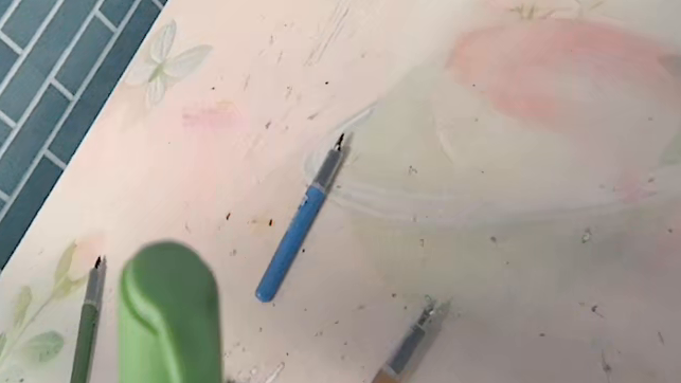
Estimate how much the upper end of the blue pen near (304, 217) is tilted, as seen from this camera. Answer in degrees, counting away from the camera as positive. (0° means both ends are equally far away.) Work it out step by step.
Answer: Ends: upper (346, 135); lower (261, 301)
Axis, lower to upper (right, down, forward): x=0.47, y=-0.84, z=0.27
Result: 13
